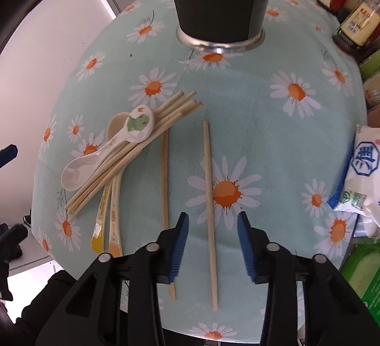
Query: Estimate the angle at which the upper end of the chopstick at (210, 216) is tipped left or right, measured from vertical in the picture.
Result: 3° left
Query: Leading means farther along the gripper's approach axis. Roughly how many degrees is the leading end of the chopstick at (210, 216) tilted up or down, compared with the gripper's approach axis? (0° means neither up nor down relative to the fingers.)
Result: 72° up
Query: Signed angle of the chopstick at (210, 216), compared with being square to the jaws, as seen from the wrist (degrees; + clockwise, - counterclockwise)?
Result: -3
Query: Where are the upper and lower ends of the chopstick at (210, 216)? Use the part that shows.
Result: (205, 120) and (215, 311)
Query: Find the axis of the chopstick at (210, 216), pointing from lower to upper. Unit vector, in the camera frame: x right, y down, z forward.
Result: (-0.04, -1.00, 0.08)
